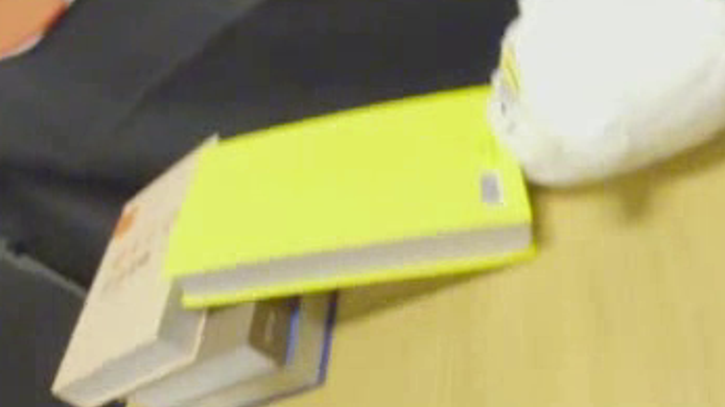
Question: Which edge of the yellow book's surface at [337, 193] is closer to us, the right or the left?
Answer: the right edge

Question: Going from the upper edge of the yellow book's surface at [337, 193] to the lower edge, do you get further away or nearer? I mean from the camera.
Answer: nearer

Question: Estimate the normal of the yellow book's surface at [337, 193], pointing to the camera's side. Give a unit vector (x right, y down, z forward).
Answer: [-0.28, -0.70, -0.65]

